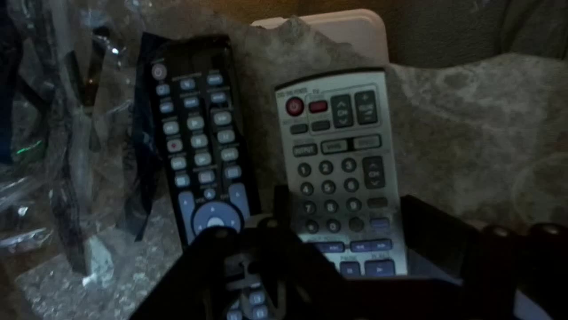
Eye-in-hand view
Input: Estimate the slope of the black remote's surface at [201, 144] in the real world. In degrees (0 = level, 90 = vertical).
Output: 5°
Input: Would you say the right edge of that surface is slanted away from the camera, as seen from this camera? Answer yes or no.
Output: no
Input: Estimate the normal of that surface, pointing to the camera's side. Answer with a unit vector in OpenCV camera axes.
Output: x=-0.11, y=0.07, z=-0.99
